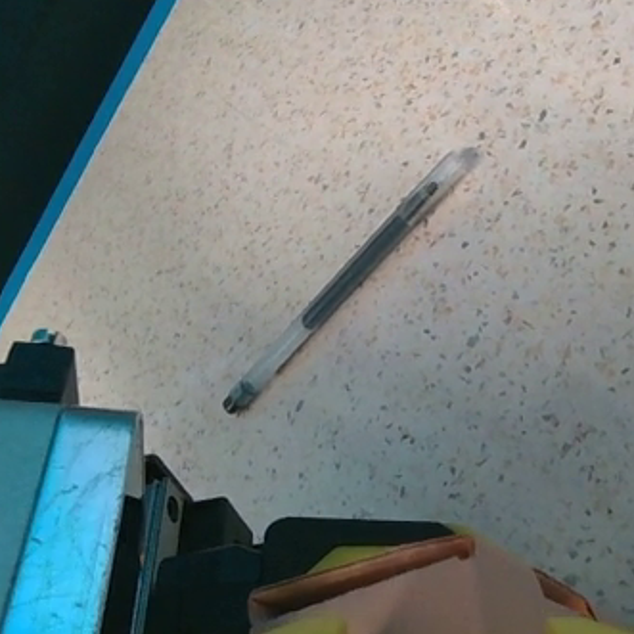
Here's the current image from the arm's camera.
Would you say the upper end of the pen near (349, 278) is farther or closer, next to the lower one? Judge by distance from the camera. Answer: Closer.
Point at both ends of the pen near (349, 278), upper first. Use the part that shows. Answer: (472, 144) and (227, 411)
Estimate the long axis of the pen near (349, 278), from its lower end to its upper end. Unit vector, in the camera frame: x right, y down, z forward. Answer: x=0.63, y=-0.68, z=-0.37
